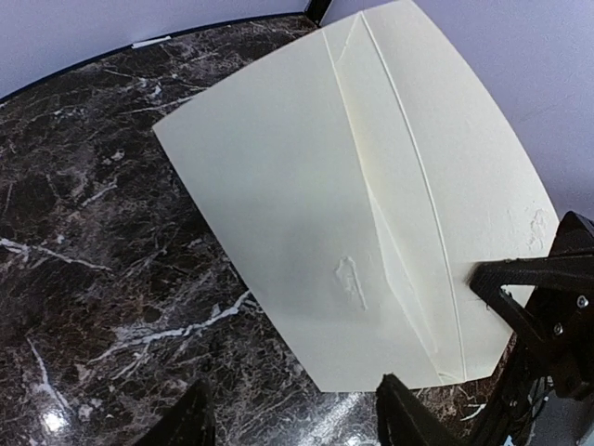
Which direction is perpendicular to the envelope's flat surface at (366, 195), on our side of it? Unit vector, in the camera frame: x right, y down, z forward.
(-0.25, 0.50, -0.83)
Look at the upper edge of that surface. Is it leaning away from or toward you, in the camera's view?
toward
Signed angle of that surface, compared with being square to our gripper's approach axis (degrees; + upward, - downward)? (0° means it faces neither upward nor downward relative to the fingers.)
-7
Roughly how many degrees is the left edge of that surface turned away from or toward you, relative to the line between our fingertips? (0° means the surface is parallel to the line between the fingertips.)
16 degrees away
